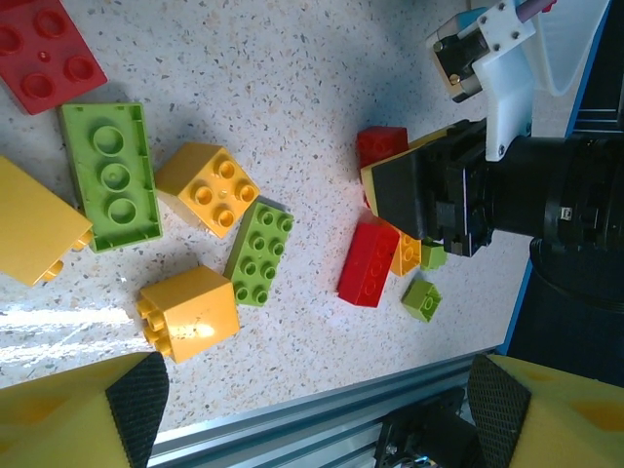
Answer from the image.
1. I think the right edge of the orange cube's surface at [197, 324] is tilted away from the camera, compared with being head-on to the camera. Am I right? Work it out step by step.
Normal (right, down, forward): x=0.67, y=0.23, z=-0.70
Result: yep
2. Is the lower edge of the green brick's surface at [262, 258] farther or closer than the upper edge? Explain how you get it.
Normal (right, down, forward): x=0.66, y=0.22, z=-0.72
Result: farther
